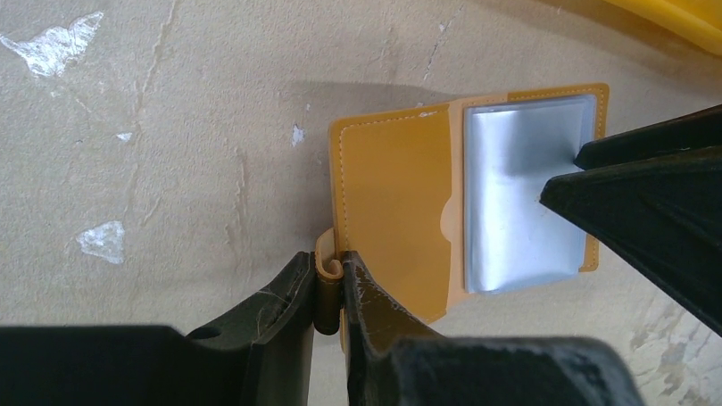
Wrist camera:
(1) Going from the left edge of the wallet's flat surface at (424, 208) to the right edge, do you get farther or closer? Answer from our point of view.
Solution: Farther
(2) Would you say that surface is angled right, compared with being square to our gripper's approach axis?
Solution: Yep
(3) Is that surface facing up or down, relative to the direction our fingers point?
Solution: Up
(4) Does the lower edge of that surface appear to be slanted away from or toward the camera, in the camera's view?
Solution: Away from the camera
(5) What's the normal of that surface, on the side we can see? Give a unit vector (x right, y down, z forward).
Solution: (0.55, 0.23, -0.81)
